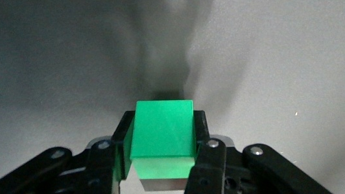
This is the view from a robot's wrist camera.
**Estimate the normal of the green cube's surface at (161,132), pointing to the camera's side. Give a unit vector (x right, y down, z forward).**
(-0.04, -0.53, -0.85)

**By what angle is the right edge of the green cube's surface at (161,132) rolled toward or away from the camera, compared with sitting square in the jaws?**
0 degrees.

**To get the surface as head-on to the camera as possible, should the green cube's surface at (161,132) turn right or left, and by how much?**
Turn it right by 5 degrees.

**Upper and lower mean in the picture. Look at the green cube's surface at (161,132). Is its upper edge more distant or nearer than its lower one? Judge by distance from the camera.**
More distant.

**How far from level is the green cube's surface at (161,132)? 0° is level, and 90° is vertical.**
84 degrees.

